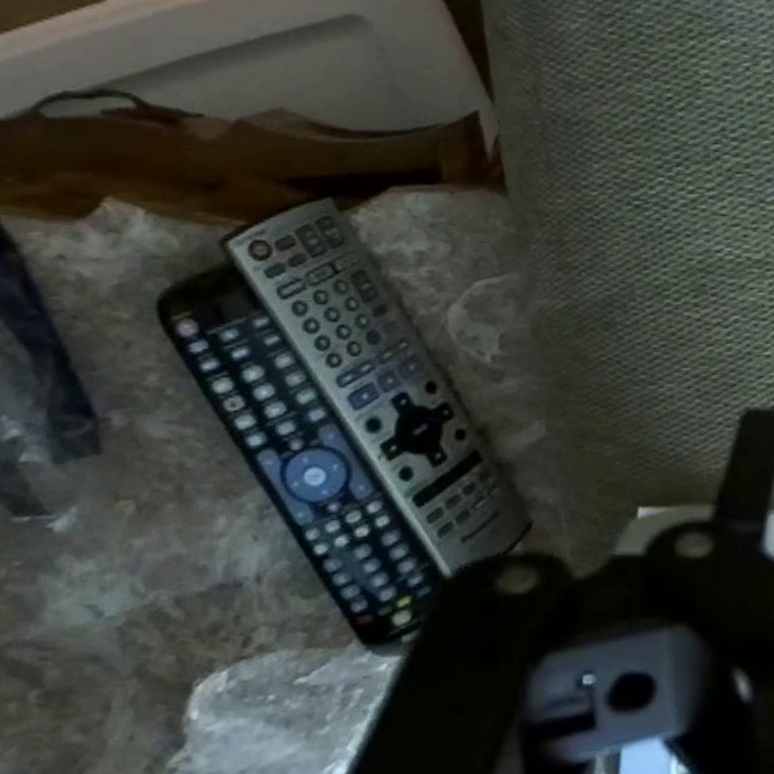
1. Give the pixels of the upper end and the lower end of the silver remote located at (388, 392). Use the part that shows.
(276, 214) and (492, 559)
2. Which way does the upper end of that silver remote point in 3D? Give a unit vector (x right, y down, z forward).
x=-0.49, y=-0.85, z=-0.18
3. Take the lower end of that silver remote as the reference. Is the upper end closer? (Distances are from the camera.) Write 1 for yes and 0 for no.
1
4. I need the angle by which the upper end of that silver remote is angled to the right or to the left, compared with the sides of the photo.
32° left.
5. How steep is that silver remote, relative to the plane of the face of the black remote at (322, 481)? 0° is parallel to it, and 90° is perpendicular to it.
0°.
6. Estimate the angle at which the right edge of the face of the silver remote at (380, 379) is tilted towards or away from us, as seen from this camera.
25° away.
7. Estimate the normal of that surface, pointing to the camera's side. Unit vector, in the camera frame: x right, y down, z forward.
x=0.42, y=-0.05, z=-0.90
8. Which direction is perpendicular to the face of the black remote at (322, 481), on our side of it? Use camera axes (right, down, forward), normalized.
x=-0.24, y=0.33, z=-0.91
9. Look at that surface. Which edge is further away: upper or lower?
Lower.
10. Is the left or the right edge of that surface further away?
Left.
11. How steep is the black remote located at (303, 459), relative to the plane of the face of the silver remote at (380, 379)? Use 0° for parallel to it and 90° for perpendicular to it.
1°.
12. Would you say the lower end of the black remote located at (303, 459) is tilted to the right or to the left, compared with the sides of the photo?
Right.
